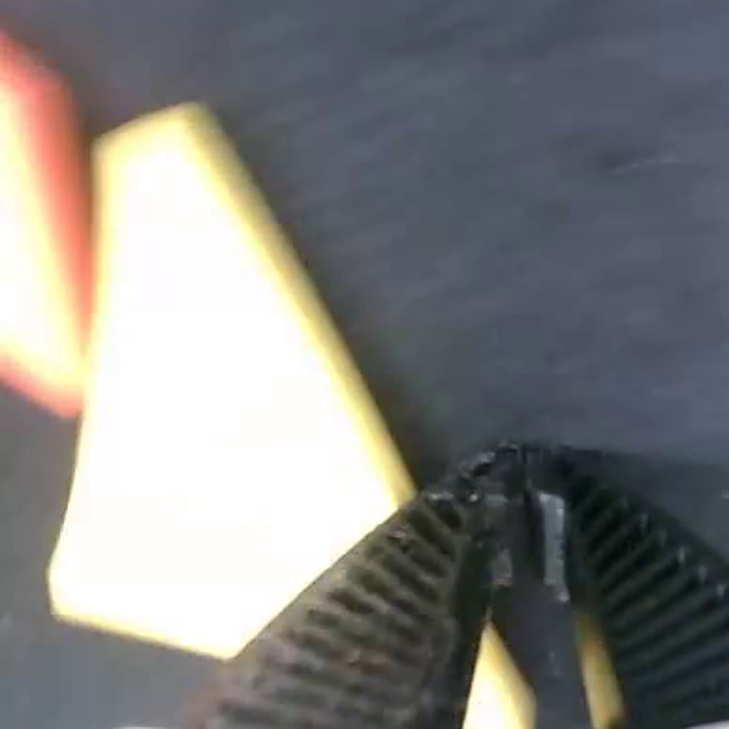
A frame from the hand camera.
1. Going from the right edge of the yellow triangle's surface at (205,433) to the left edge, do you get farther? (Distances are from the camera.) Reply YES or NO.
YES
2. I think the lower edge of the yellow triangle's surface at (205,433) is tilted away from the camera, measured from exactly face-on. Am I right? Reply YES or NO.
YES
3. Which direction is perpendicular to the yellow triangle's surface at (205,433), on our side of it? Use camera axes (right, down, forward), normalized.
[-0.16, 0.44, -0.89]
